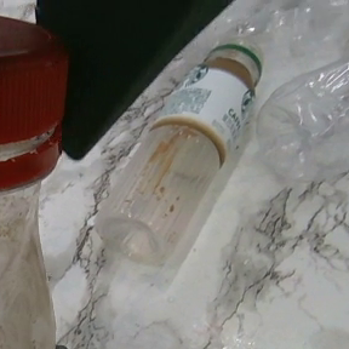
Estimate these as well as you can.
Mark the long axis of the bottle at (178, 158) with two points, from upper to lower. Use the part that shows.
(244, 42) and (122, 256)
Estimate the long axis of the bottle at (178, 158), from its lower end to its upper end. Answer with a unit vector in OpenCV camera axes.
[0.38, -0.73, 0.56]
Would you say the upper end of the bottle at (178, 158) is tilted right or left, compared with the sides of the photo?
right
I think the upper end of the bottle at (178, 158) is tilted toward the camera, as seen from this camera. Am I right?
no
